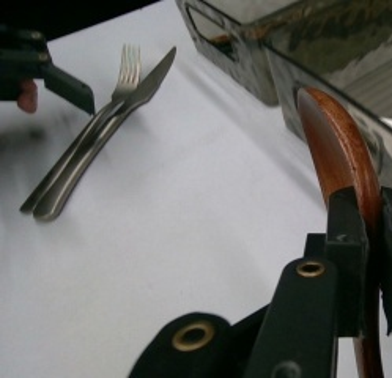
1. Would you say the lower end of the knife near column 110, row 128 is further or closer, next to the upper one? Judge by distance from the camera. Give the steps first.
Ends: lower column 33, row 217; upper column 178, row 50
Axis, upper to lower (right, down, forward): (-0.42, 0.79, -0.45)
Result: Closer.
